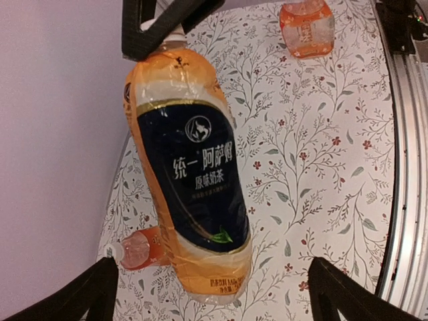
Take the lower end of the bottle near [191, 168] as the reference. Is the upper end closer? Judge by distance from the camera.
Yes

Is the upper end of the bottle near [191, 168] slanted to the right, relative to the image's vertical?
No

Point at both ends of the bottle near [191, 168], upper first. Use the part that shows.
[158, 31] and [229, 303]

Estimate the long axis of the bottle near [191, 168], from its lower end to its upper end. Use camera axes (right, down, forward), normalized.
[-0.20, -0.92, -0.32]

